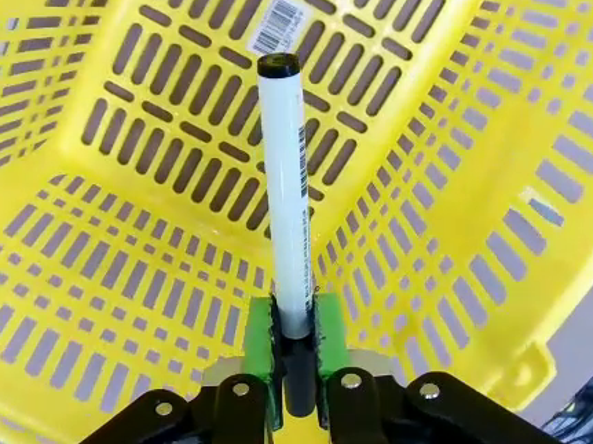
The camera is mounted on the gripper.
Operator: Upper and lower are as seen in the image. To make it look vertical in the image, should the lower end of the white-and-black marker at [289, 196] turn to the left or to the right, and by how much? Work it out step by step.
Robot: Ends: lower [299, 338]; upper [277, 53]
Result: turn it to the left by 4°
